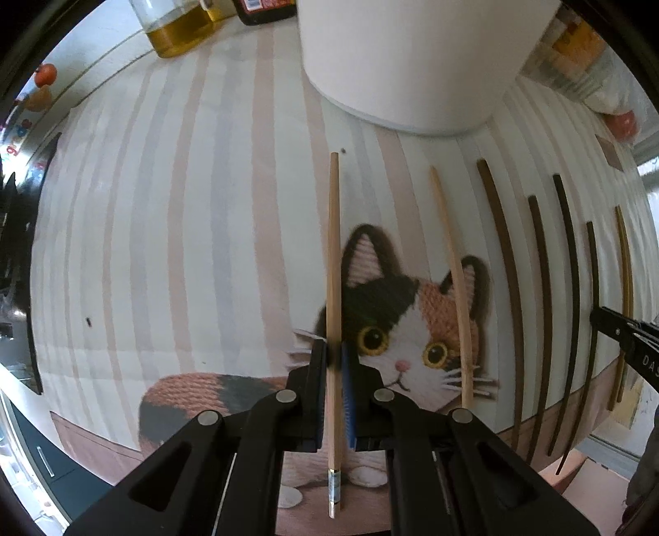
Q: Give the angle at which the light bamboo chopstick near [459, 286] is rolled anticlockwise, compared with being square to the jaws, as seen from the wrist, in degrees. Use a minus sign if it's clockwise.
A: 9
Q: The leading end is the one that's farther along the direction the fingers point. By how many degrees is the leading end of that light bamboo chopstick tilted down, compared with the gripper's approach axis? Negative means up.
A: -69
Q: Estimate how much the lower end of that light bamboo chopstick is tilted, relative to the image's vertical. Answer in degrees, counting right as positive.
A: 9
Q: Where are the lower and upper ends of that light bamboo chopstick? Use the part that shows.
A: [467, 408] and [430, 166]
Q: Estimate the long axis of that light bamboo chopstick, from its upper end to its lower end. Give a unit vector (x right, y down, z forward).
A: x=0.14, y=0.98, z=-0.15
